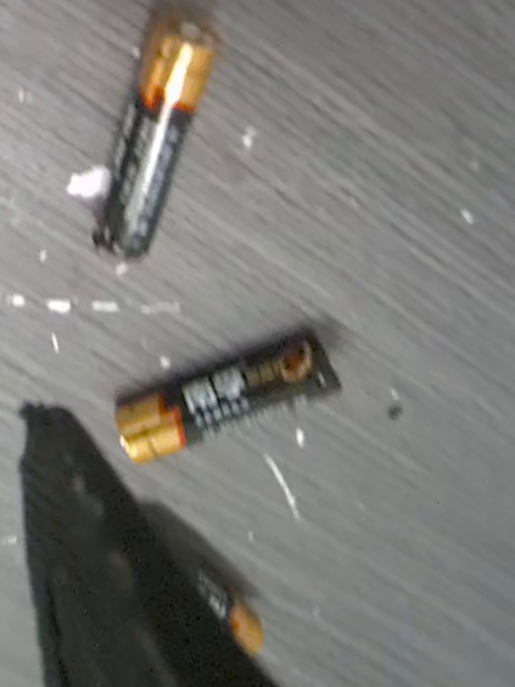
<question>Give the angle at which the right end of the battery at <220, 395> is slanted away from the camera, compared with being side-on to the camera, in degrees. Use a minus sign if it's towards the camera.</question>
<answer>-3</answer>
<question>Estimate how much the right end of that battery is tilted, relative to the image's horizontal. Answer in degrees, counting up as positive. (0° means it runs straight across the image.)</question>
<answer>23</answer>
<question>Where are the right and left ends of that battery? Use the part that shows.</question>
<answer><325, 351> and <120, 438></answer>
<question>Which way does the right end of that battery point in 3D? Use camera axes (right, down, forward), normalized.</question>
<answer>[0.90, -0.44, 0.00]</answer>
